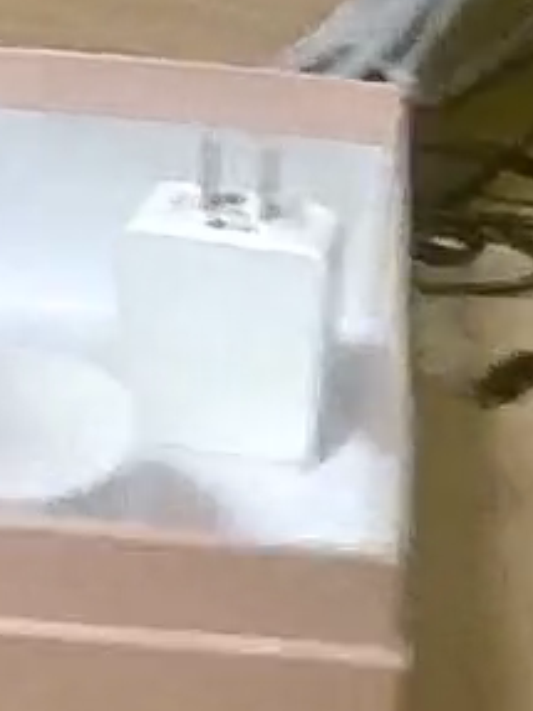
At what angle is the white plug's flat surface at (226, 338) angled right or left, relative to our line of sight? 17° left
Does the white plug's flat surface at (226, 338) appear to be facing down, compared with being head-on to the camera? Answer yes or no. yes
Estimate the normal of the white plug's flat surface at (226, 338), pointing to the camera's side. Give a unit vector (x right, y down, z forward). x=-0.26, y=0.39, z=-0.89
